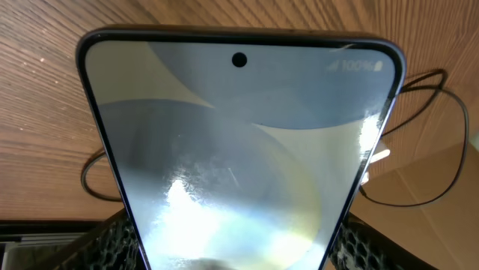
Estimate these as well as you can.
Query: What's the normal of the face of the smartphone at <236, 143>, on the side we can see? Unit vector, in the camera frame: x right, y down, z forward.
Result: x=-0.04, y=0.51, z=-0.86
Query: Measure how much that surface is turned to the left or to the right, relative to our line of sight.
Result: left by 3°
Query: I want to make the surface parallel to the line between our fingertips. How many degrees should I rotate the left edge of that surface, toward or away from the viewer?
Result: turn it toward the viewer by 2°
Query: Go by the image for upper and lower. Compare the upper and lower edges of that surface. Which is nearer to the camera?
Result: upper
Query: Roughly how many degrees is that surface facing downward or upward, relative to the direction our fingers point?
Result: down by 5°
